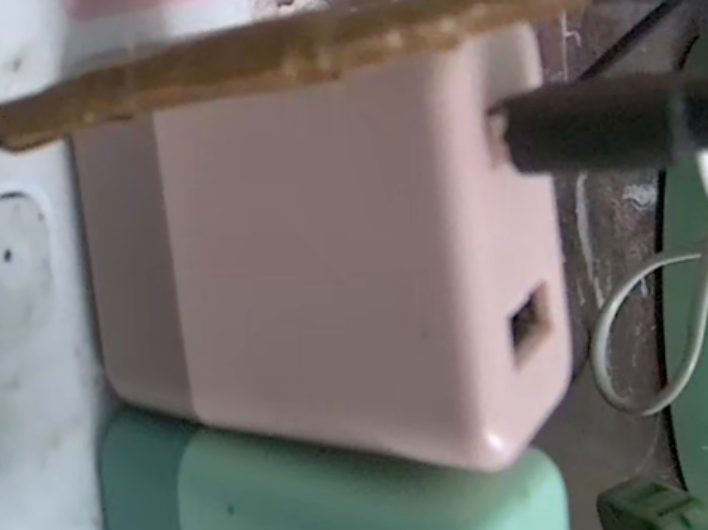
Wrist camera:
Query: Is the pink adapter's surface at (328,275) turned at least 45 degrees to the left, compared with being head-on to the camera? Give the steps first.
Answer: Normal (right, down, forward): [-0.34, 0.32, -0.88]
Result: Nope
